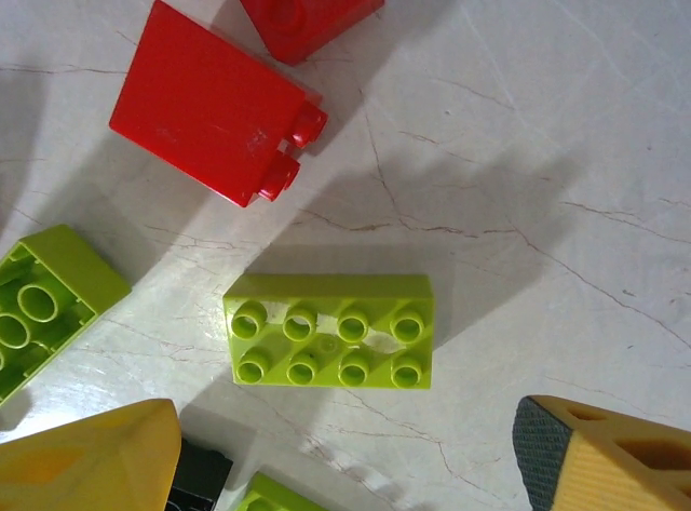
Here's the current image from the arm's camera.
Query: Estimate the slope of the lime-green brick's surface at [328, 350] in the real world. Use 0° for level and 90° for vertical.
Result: 3°
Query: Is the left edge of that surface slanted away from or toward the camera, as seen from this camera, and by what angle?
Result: away by 8°
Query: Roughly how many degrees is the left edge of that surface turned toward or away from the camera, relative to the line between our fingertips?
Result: away by 5°
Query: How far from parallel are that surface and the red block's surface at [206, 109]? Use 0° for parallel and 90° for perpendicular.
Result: 4°
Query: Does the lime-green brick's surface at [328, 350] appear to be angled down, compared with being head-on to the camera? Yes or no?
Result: yes
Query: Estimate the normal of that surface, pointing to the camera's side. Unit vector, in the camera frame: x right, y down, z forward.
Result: x=-0.08, y=0.27, z=-0.96
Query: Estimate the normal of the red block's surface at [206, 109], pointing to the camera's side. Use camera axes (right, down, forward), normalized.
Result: x=-0.06, y=0.34, z=-0.94
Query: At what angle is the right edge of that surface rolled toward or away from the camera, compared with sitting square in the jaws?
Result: toward by 4°
